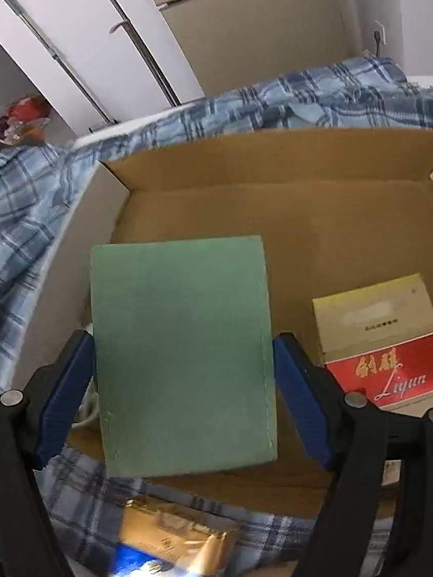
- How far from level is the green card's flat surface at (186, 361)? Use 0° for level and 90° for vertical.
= 31°
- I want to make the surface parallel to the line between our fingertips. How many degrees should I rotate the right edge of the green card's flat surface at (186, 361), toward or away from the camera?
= turn it toward the camera by 2°
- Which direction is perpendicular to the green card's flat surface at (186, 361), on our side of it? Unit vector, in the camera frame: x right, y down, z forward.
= (0.15, -0.11, -0.98)
